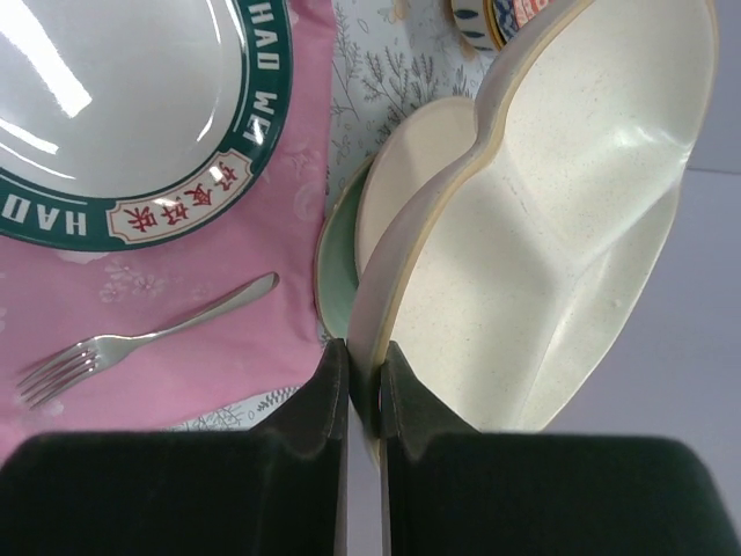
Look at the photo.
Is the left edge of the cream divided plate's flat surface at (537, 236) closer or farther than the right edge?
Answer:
closer
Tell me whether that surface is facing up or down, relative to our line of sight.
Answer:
down
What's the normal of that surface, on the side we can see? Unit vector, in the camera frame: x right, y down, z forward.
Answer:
[0.46, 0.34, -0.82]
